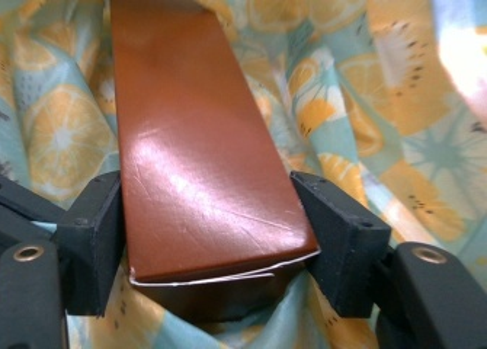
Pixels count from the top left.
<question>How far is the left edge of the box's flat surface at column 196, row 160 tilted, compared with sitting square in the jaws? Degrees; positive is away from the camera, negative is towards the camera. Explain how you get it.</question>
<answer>Normal (right, down, forward): (0.15, -0.55, -0.82)
Line between the fingertips: (0.98, 0.01, 0.21)
Result: 2</answer>
